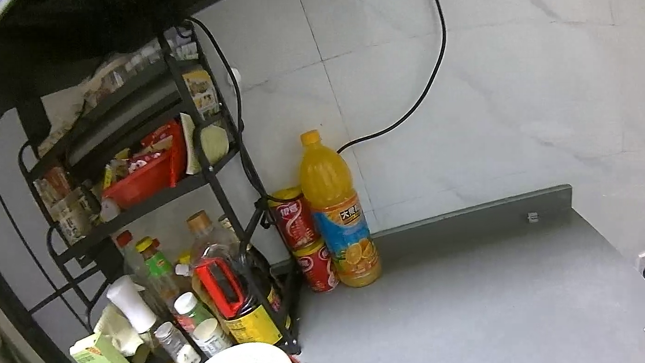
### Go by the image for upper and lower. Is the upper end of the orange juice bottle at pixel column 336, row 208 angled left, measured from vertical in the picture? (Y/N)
Y

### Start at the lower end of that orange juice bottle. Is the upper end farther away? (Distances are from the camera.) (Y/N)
N

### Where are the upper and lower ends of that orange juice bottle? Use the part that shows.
column 309, row 131 and column 363, row 286

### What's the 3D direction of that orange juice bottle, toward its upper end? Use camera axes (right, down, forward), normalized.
(-0.33, -0.92, -0.22)

